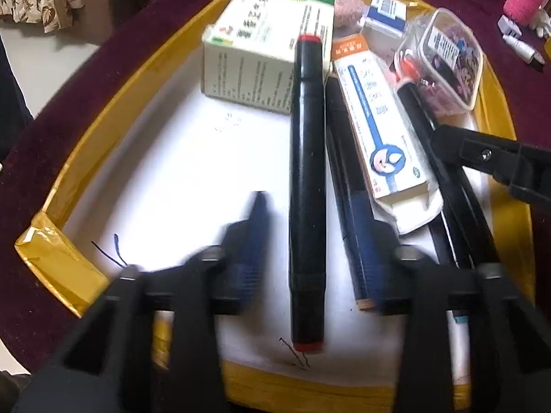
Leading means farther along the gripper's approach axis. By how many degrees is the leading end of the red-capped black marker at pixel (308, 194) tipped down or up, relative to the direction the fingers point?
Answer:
Up by 56°.
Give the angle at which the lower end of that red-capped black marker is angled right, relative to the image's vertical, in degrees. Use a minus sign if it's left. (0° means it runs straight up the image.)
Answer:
0
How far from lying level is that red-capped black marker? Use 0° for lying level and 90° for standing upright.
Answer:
18°.
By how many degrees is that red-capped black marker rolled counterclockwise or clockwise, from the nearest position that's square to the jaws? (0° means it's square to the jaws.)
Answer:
0°.
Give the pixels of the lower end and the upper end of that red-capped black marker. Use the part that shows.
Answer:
(308, 352) and (308, 35)
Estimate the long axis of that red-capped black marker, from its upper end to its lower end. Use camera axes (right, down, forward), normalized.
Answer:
x=-0.02, y=1.00, z=-0.04
